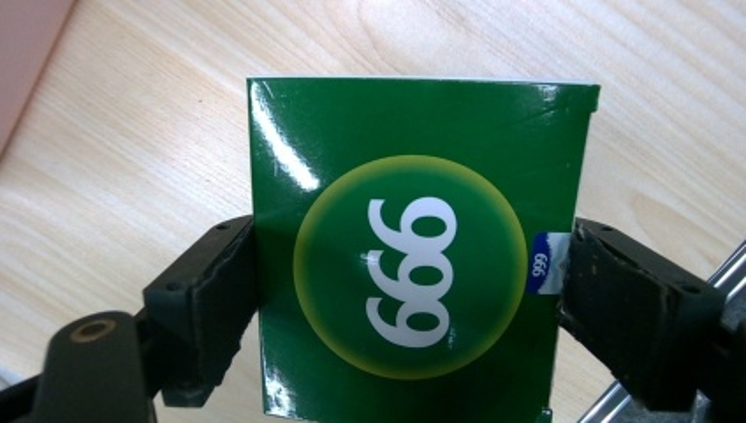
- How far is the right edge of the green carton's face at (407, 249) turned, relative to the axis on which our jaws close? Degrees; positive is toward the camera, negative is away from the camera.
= 6
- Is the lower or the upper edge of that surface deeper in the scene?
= Lower
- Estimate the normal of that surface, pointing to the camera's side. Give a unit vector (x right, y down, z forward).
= (-0.09, 0.21, -0.97)
